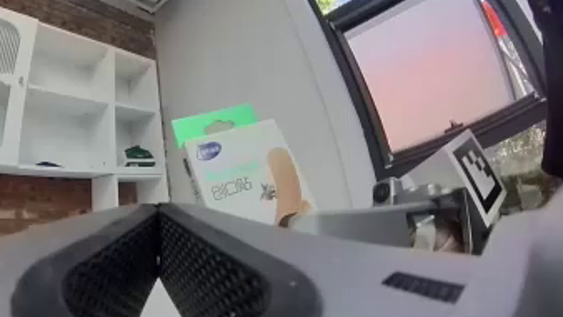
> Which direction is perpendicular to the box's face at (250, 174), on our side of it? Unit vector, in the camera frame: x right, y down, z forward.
x=0.49, y=-0.35, z=-0.80
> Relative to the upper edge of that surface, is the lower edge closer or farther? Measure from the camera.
closer
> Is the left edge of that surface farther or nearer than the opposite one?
nearer
